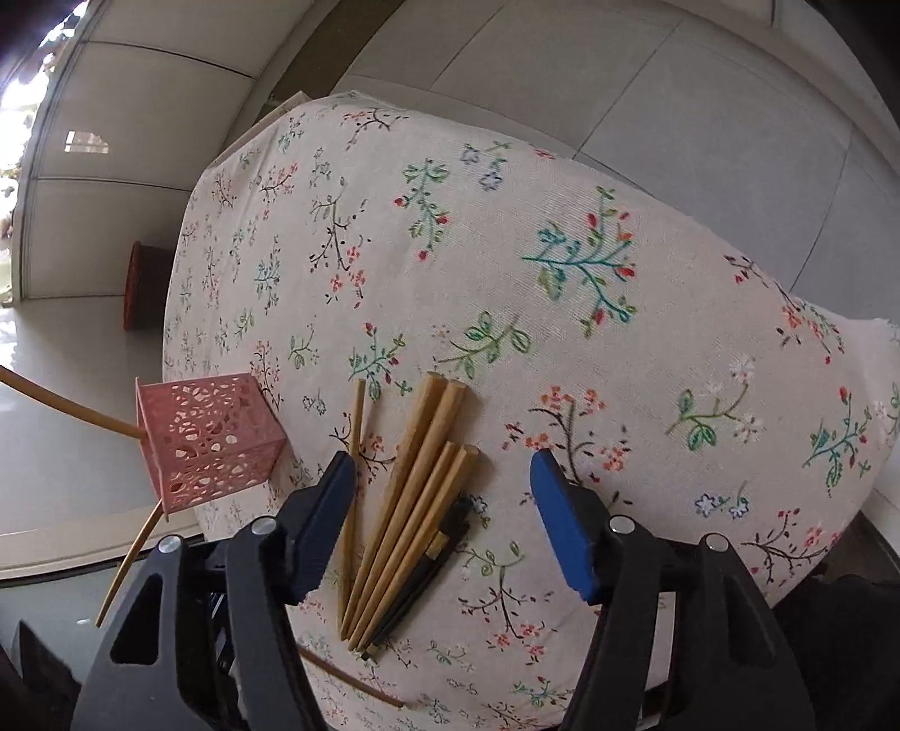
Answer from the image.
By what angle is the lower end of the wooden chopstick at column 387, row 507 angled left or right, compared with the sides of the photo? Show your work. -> Ends: lower column 339, row 638; upper column 437, row 373
Result: Left by 20°.
